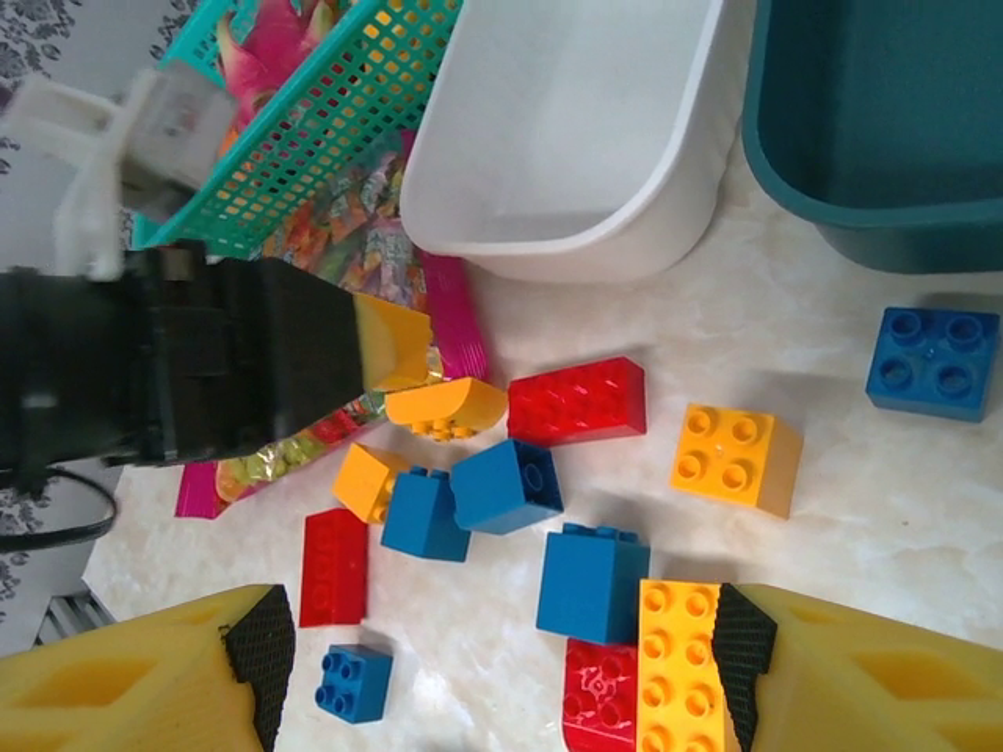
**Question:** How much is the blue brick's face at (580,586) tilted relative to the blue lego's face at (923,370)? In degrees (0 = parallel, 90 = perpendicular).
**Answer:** 2 degrees

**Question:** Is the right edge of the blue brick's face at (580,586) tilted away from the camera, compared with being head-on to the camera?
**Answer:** no

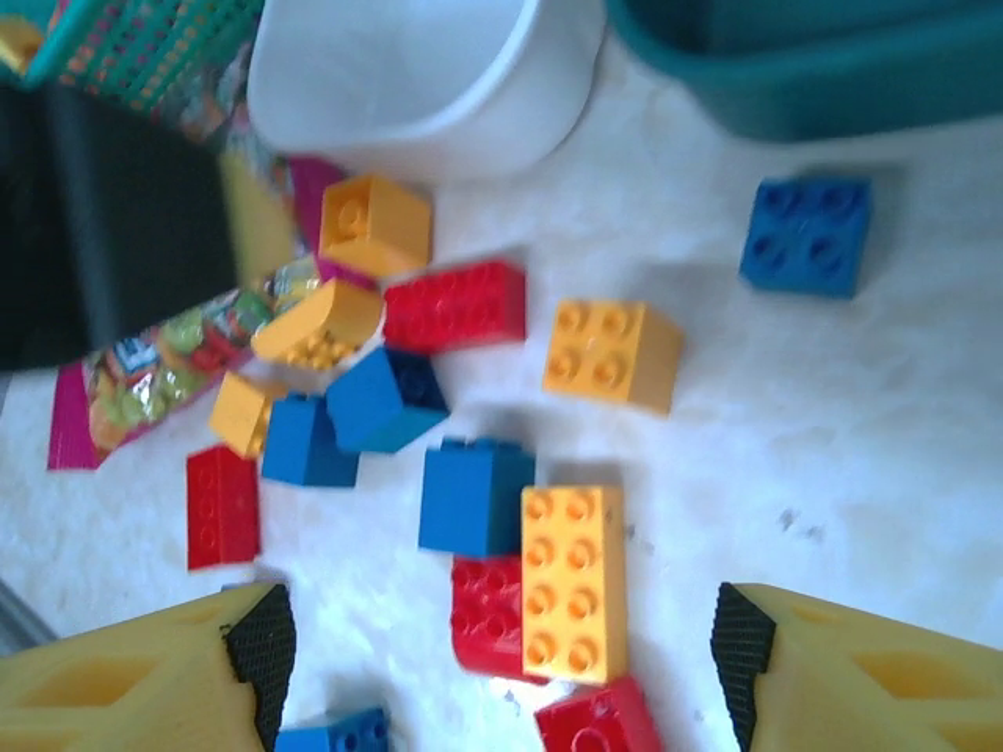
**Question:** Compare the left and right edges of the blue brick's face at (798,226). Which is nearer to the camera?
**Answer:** right

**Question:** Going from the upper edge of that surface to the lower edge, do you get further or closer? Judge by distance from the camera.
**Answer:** closer

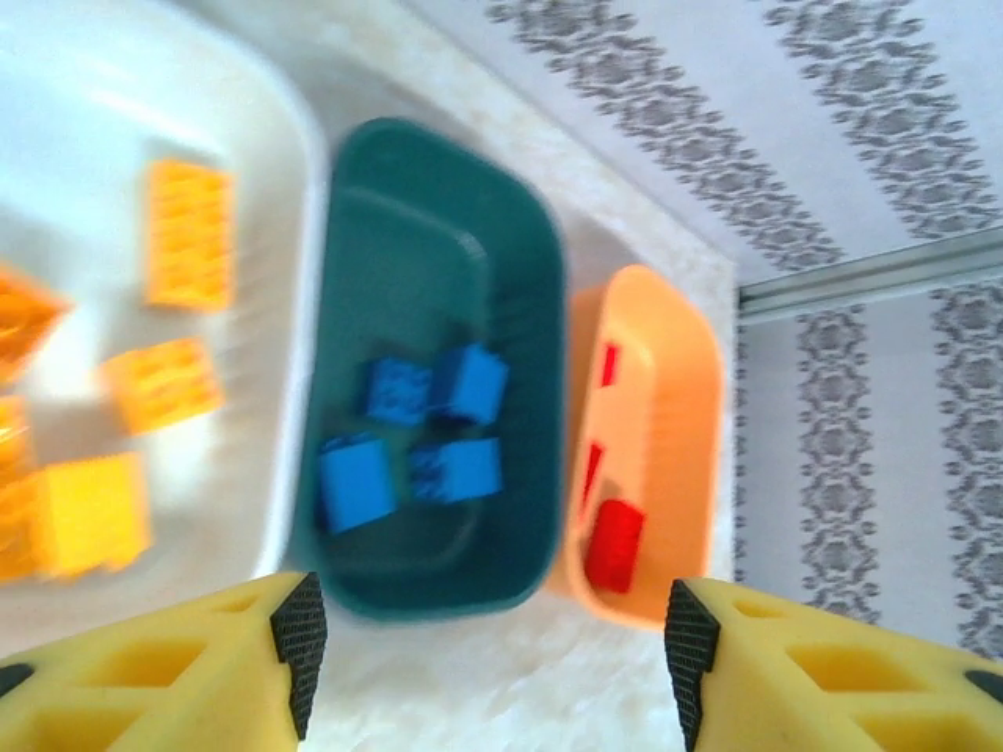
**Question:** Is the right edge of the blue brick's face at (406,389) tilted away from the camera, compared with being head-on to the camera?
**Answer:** yes

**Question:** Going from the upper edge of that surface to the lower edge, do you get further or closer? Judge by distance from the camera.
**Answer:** closer

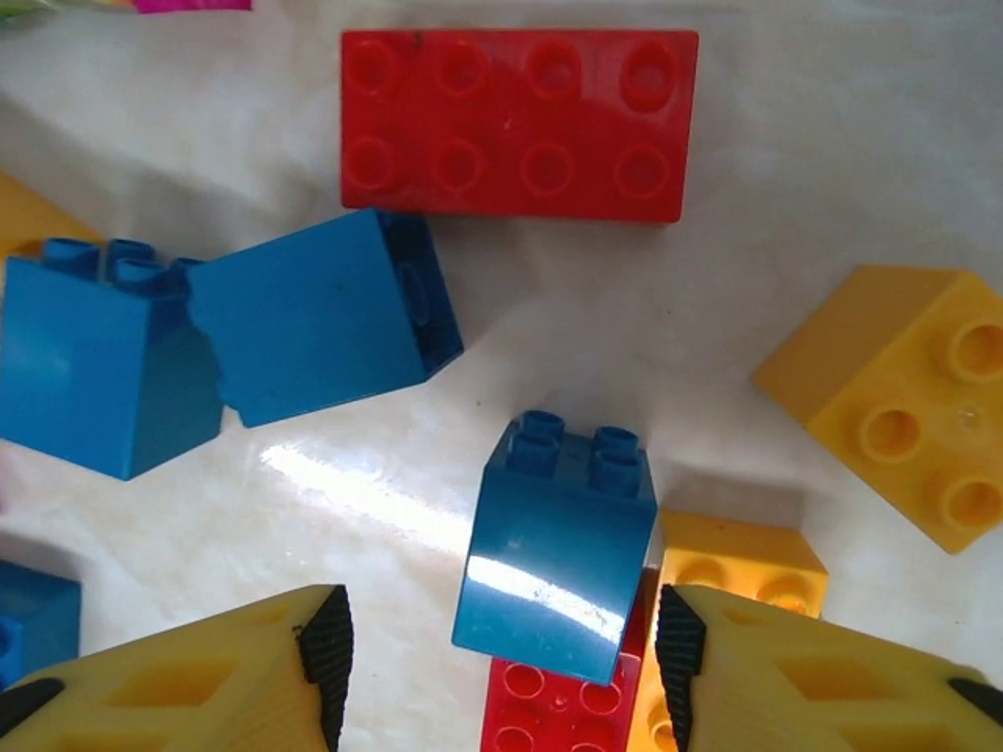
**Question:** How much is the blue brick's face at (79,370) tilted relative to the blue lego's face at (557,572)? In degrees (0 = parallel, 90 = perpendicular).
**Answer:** 0 degrees

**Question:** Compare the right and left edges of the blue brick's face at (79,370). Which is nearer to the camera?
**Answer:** right

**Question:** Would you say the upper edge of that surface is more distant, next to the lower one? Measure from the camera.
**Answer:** no

